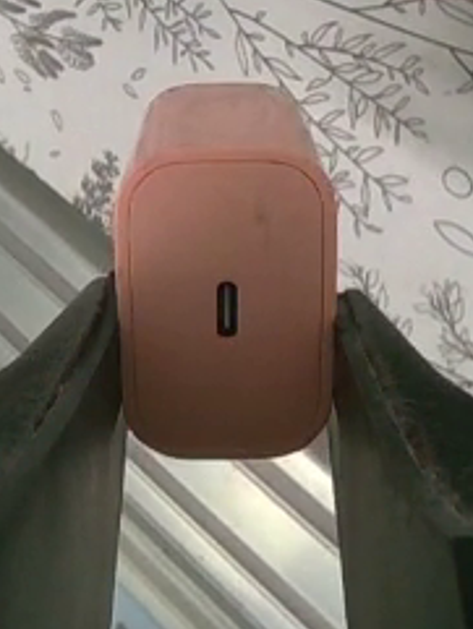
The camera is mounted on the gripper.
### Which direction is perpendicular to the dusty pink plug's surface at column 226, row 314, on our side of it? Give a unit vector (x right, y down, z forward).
[0.02, 0.30, -0.95]

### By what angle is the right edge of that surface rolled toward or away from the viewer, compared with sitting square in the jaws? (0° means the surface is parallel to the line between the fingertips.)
away from the viewer by 2°

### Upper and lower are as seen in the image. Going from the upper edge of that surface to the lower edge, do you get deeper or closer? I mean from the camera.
deeper

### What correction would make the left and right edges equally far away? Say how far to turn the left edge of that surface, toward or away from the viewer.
0°

